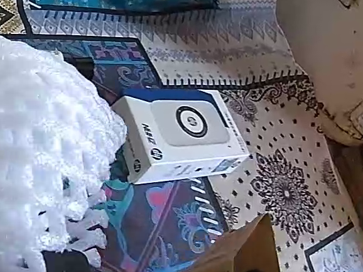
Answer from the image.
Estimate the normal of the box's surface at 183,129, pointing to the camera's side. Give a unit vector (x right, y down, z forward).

(0.50, -0.55, -0.66)

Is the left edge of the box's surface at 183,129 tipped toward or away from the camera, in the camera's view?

toward the camera

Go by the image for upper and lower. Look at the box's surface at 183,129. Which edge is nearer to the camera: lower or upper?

the lower edge

